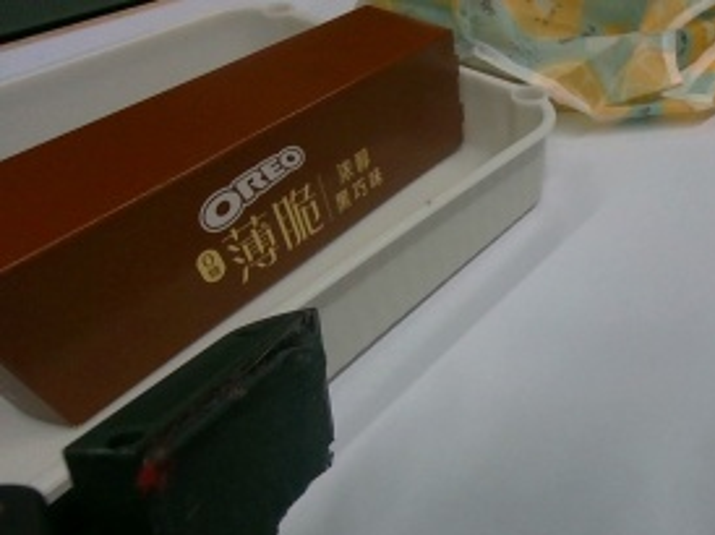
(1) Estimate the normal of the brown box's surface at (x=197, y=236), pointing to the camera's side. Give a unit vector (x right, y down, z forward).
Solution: [0.67, 0.36, -0.64]
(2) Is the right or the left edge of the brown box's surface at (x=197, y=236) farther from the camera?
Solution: The right edge.
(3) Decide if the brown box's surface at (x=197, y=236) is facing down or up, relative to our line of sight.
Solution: Down.
